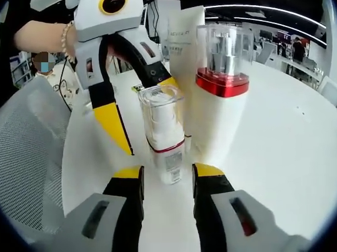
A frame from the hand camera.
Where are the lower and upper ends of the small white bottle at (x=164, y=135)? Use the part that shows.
(x=172, y=183) and (x=157, y=85)

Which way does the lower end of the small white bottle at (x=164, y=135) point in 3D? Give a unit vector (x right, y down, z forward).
(0.10, 0.81, 0.58)

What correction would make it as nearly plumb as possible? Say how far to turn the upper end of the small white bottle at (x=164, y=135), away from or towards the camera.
turn it 6 degrees towards the camera

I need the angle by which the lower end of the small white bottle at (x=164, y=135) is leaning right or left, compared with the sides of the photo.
9 degrees right

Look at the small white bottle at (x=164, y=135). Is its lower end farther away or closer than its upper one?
farther away

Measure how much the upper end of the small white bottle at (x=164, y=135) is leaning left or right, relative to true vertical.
1 degree left

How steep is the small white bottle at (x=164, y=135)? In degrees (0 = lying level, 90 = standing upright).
84 degrees

